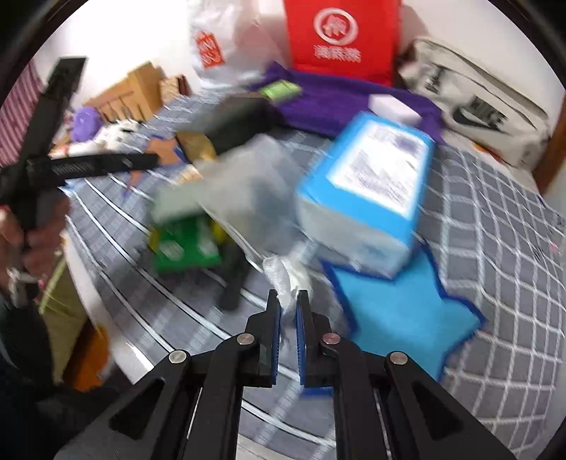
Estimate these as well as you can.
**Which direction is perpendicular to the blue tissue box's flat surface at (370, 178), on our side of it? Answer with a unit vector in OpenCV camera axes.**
(-0.14, -0.53, -0.83)

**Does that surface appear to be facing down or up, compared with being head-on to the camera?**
up

